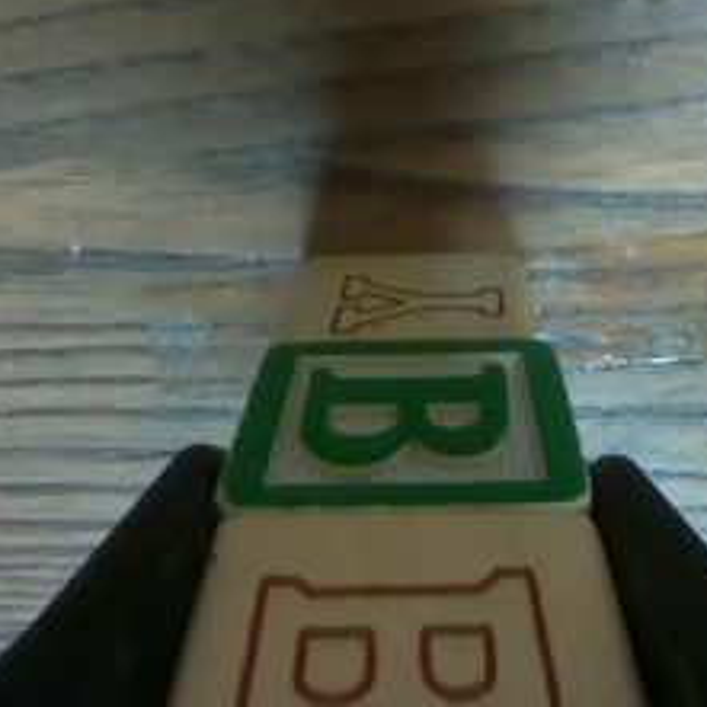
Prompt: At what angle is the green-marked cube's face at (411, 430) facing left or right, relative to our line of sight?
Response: 2° right

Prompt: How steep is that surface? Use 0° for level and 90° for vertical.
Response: 85°

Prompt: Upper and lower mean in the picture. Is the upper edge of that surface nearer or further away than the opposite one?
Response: further away

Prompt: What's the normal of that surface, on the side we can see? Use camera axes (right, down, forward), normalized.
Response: x=-0.01, y=-0.86, z=-0.52

